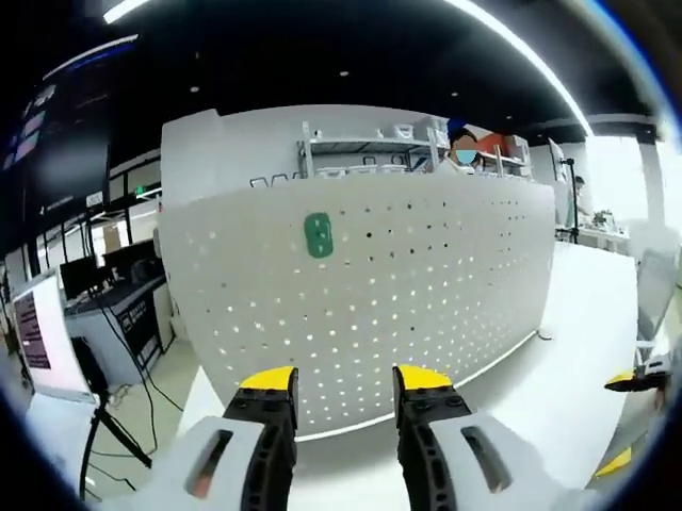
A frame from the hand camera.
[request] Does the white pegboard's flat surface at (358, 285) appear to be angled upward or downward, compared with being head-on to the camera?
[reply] down
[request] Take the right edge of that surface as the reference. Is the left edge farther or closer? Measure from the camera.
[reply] closer
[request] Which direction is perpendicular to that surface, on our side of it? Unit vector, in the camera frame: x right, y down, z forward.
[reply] [0.25, 0.18, -0.95]
